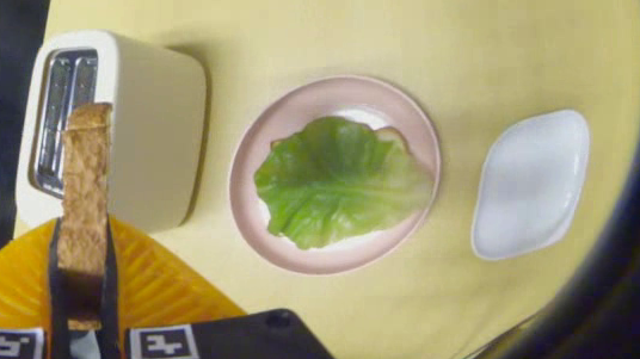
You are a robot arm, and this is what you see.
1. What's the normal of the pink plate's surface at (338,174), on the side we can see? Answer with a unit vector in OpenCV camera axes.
(-0.18, 0.09, -0.98)
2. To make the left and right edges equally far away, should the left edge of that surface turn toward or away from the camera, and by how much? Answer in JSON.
{"turn": "toward", "degrees": 8}
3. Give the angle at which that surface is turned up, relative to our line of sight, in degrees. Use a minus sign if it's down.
-5
